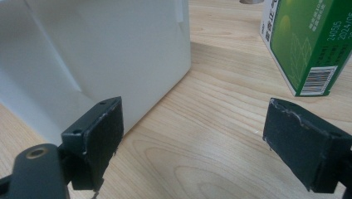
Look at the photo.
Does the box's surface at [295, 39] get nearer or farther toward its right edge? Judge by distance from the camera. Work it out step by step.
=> Normal (right, down, forward): (-0.99, 0.05, 0.16)
Result: Nearer.
